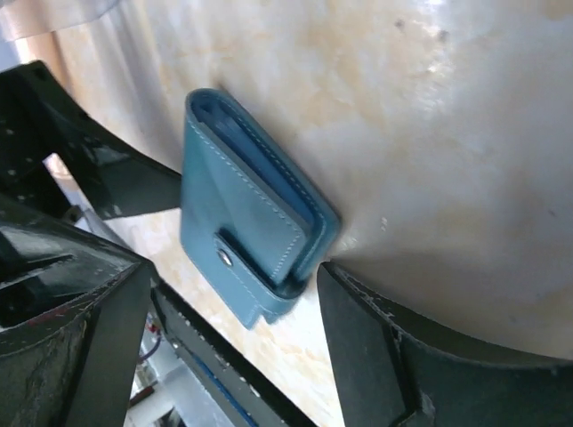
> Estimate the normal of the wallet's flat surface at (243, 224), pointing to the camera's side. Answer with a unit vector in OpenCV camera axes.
x=-0.69, y=0.46, z=-0.56
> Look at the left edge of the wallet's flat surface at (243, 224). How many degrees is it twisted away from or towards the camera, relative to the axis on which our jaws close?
Away from the camera by 49°
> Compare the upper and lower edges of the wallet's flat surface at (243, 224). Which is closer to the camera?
The upper edge
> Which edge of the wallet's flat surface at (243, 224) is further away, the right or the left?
The left edge
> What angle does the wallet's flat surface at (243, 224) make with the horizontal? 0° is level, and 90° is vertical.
5°
